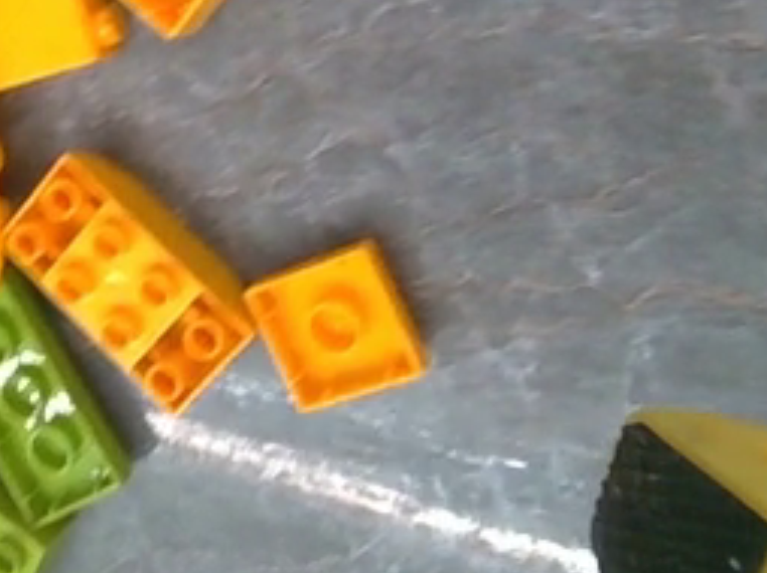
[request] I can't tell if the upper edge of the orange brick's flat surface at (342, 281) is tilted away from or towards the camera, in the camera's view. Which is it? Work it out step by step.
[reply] Normal (right, down, forward): (-0.25, 0.26, -0.93)
Result: towards the camera
